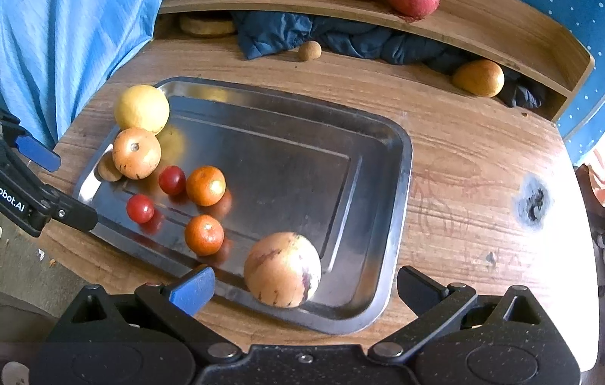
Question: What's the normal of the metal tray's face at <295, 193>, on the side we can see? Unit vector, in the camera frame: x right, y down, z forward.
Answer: [0.01, -0.50, -0.86]

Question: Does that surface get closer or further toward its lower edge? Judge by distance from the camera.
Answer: closer

